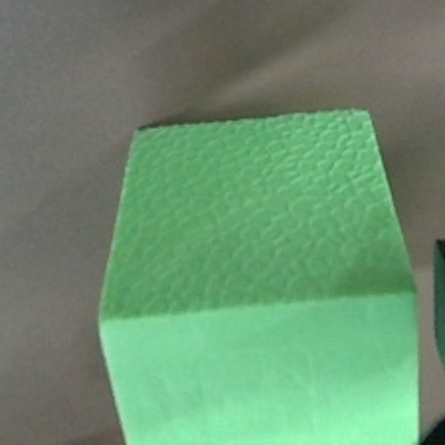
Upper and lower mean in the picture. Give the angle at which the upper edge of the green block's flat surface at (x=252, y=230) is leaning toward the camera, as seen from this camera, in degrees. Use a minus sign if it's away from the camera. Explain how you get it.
Normal (right, down, forward): x=-0.10, y=-0.76, z=-0.64
Result: -49
